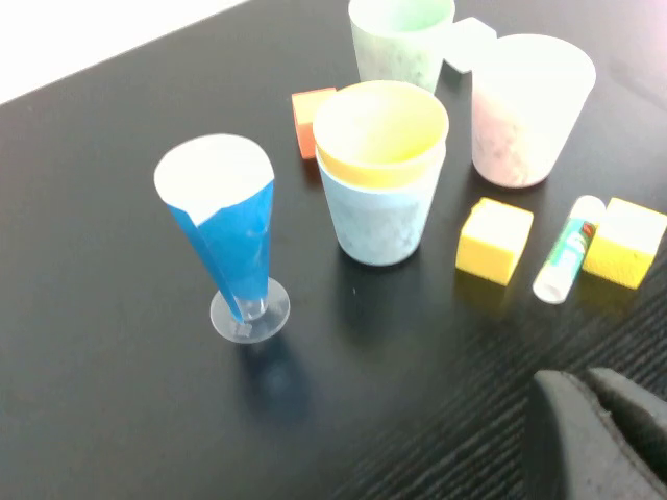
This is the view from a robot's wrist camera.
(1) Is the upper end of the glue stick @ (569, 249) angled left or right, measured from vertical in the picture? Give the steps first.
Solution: Ends: upper (594, 196); lower (545, 301)
Result: Right.
